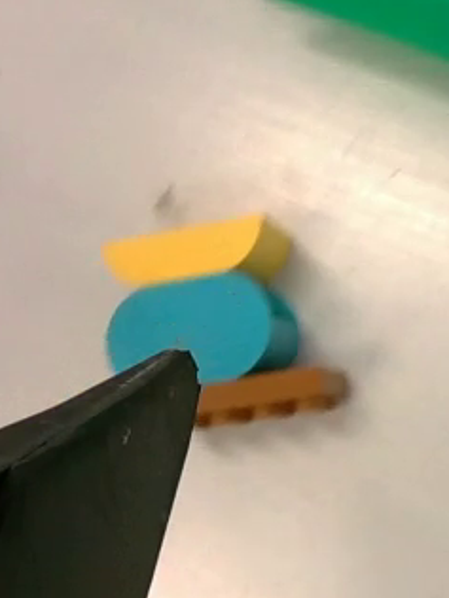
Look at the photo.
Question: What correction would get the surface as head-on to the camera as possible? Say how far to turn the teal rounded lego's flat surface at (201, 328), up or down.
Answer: turn it down by 8 degrees

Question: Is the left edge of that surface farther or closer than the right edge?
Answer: farther

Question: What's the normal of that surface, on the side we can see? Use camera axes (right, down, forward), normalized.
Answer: [-0.41, -0.16, -0.90]

